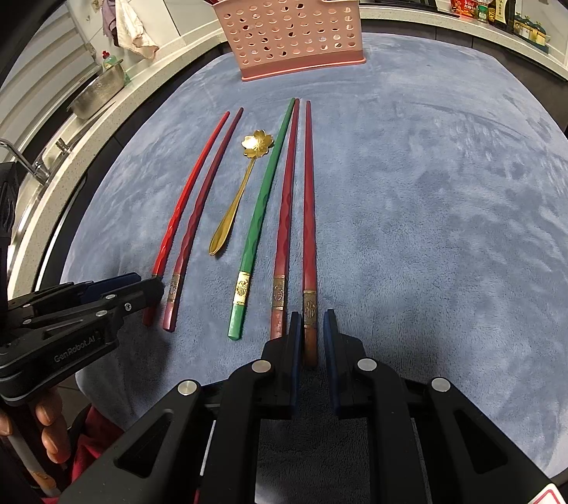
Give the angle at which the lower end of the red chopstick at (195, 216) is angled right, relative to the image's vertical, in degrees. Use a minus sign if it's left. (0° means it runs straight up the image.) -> -18
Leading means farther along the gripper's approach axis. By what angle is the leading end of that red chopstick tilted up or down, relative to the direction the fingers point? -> up by 52 degrees
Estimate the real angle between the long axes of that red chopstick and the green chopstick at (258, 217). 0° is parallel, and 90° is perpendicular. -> 2 degrees
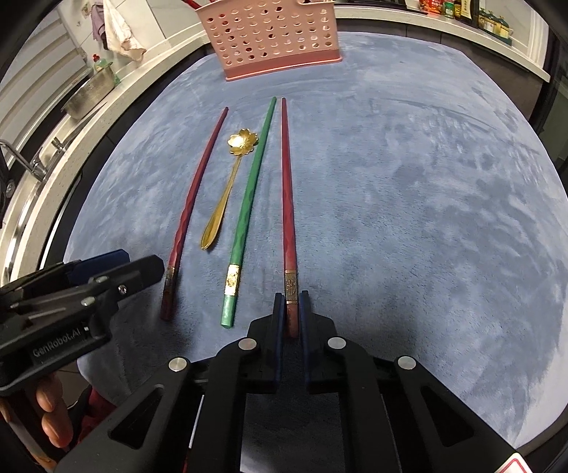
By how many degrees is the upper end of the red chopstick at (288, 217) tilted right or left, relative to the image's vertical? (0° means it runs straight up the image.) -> left by 2 degrees
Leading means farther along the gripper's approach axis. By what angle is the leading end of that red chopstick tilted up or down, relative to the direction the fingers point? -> up by 50 degrees
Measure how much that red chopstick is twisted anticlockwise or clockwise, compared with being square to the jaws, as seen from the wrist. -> anticlockwise by 3 degrees
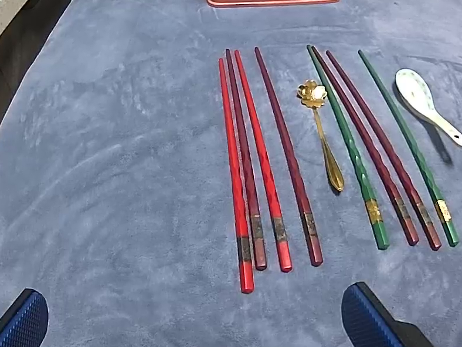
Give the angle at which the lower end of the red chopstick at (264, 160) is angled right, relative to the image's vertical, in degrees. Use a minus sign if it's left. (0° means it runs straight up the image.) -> 13
